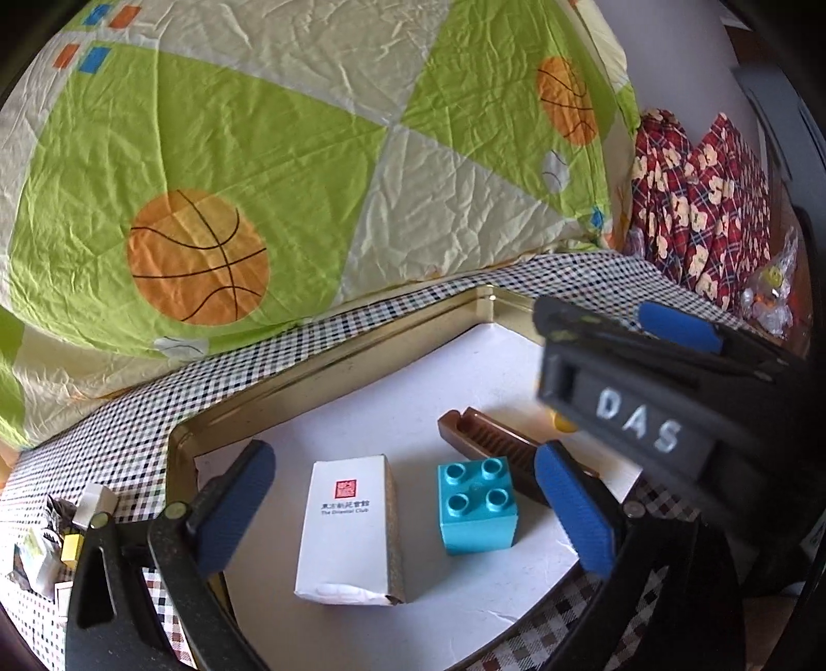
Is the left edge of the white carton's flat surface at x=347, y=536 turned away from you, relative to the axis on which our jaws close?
yes
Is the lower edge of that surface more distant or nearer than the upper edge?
nearer
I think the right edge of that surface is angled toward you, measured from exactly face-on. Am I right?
yes
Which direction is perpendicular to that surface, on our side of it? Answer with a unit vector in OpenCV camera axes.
[-0.14, -0.86, -0.49]
